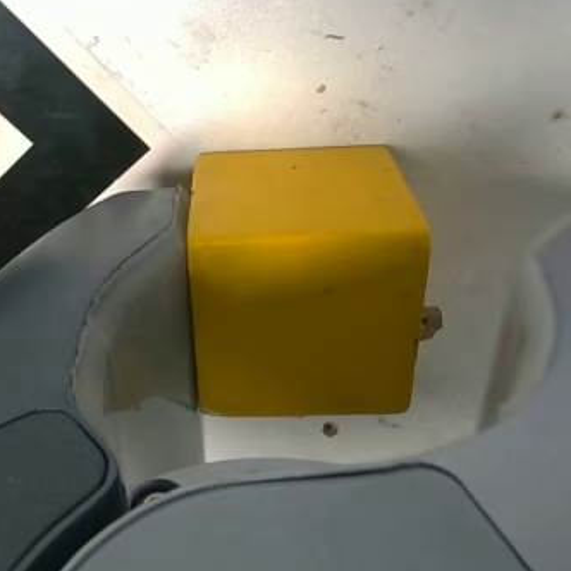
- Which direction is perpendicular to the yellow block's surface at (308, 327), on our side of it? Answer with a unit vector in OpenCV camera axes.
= (0.07, 0.49, -0.87)
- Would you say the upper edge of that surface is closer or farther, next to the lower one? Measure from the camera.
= closer
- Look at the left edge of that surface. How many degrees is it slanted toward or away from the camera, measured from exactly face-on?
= toward the camera by 7 degrees
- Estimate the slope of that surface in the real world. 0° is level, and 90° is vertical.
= 4 degrees
